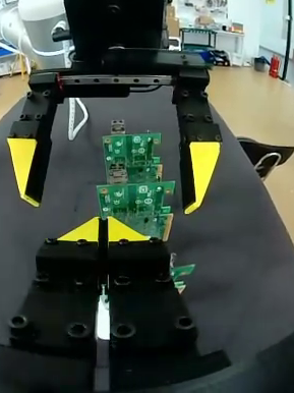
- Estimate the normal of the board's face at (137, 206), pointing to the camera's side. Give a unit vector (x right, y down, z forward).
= x=0.11, y=0.68, z=-0.73
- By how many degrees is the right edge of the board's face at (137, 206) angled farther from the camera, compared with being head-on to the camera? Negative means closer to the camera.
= 6
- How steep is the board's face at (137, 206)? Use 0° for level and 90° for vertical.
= 85 deg
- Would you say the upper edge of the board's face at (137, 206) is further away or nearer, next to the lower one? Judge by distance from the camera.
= Nearer
